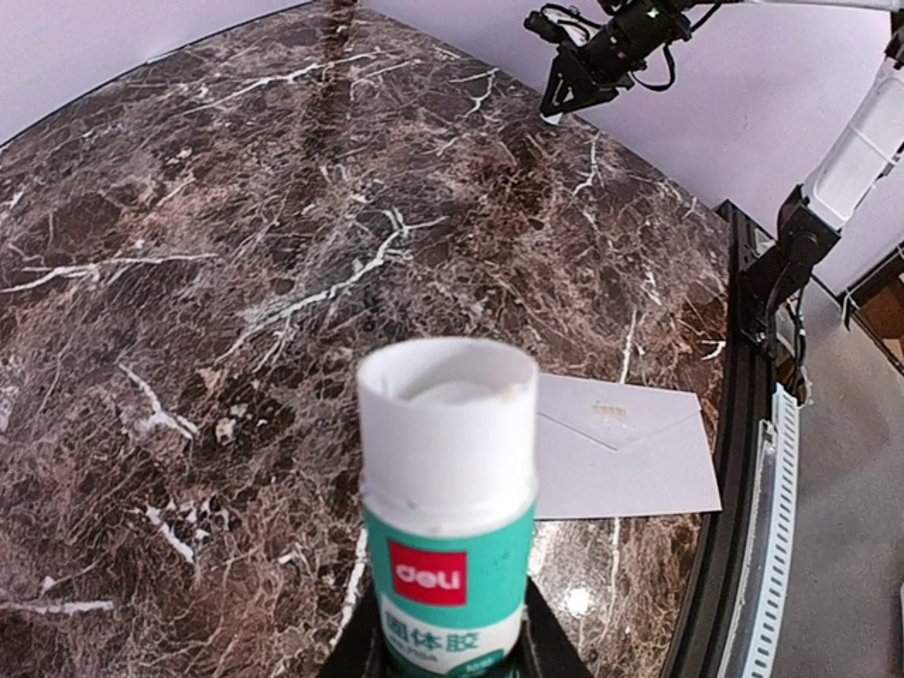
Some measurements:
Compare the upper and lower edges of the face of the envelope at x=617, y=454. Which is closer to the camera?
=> the lower edge
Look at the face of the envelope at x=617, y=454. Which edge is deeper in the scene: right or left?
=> the right edge
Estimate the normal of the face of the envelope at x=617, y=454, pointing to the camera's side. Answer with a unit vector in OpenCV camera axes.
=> x=0.33, y=-0.51, z=-0.79
